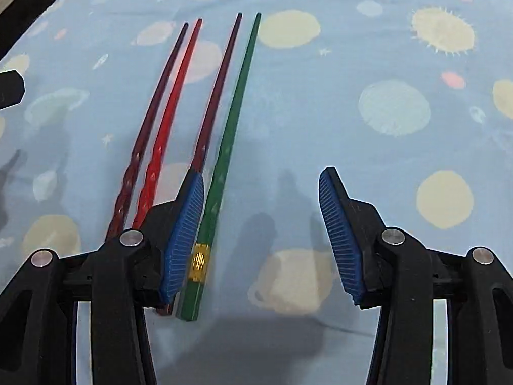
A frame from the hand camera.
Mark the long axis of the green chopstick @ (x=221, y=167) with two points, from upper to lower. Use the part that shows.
(x=259, y=13) and (x=187, y=320)
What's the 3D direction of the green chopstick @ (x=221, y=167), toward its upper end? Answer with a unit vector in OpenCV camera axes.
x=0.14, y=-0.90, z=0.42
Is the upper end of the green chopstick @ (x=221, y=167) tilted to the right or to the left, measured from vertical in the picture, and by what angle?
13° to the right
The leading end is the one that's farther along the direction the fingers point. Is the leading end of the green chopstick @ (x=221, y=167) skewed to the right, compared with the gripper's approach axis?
yes
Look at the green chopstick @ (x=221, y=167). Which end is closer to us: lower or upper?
the lower end
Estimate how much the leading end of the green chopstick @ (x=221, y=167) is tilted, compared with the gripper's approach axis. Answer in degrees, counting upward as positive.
33
